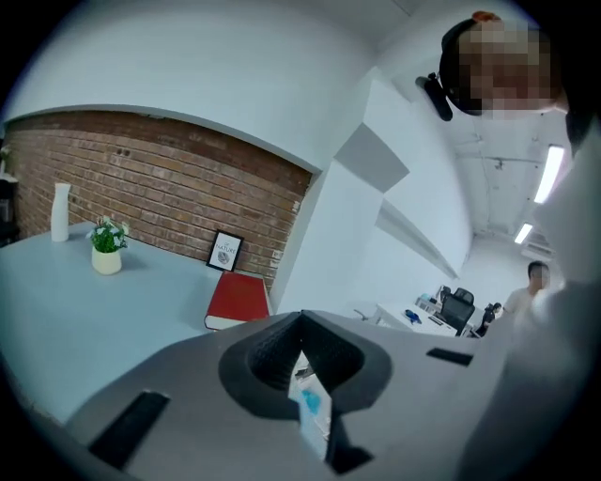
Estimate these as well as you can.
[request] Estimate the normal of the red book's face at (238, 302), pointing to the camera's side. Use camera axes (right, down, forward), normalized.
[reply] x=0.35, y=-0.93, z=-0.12
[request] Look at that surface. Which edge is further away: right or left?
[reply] Right
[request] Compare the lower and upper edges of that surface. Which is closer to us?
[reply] Lower
